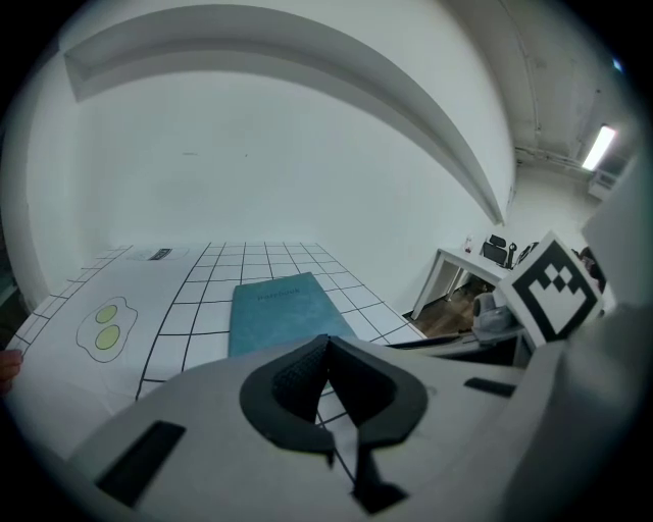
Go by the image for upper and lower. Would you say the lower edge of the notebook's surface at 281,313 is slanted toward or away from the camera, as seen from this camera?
toward
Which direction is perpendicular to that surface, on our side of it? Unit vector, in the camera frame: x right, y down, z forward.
x=0.01, y=-0.89, z=-0.45
